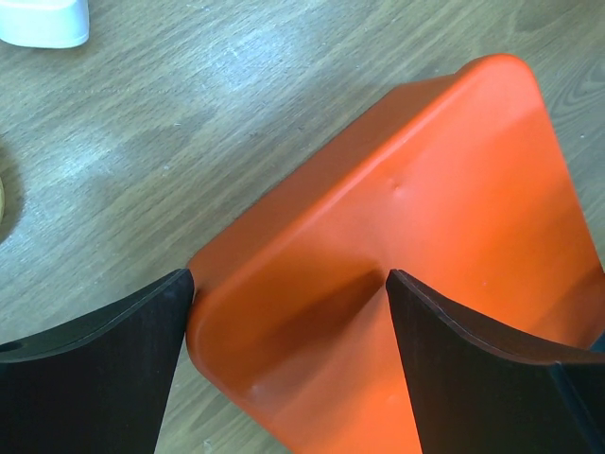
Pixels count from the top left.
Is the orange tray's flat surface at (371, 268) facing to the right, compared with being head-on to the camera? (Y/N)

Y

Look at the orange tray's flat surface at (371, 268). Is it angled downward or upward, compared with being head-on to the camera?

Down.

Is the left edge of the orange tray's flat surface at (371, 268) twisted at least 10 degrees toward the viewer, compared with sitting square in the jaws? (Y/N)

Y

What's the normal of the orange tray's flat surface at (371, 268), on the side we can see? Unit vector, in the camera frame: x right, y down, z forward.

x=0.34, y=0.21, z=-0.92

